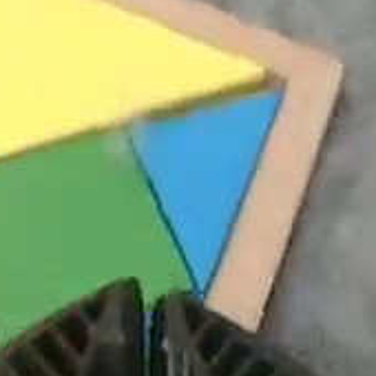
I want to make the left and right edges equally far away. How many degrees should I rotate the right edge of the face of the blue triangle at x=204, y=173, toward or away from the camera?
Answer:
Turn it 7 deg toward the camera
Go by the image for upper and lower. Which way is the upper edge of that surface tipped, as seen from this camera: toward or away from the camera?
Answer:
Away from the camera
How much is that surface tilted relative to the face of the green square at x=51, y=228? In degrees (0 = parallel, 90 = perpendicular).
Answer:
4 deg
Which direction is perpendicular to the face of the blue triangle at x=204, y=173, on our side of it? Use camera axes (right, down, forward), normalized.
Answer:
x=0.10, y=-0.39, z=-0.91
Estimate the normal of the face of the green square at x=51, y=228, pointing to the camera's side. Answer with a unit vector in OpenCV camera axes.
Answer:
x=0.18, y=-0.40, z=-0.90
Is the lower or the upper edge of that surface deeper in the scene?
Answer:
The upper edge
